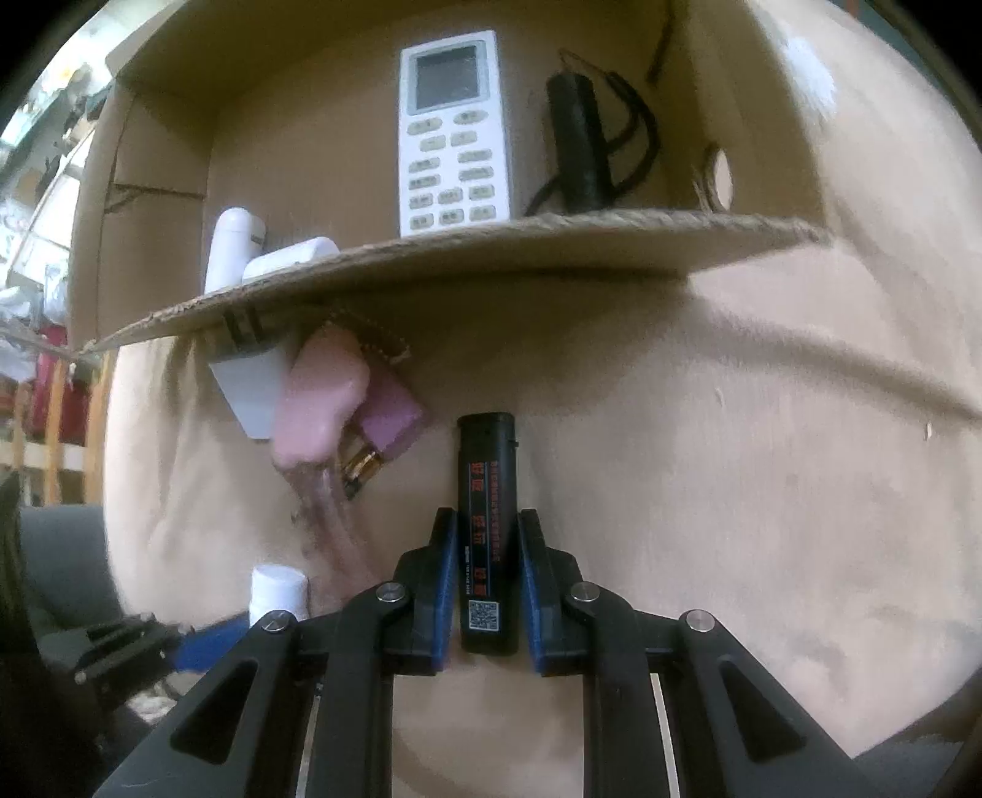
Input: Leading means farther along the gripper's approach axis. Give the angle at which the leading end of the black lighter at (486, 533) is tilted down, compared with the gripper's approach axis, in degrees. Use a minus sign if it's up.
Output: -62
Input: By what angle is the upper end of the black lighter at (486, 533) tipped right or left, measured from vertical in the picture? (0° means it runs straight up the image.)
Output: 1 degree left
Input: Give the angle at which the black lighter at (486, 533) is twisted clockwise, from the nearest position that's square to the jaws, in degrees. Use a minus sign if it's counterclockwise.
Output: -2
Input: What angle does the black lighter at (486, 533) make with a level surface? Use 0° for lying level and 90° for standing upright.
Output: 4 degrees
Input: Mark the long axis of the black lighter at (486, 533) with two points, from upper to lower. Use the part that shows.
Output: (483, 412) and (490, 653)
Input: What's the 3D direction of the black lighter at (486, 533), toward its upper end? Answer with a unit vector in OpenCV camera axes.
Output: (-0.03, -0.95, 0.30)
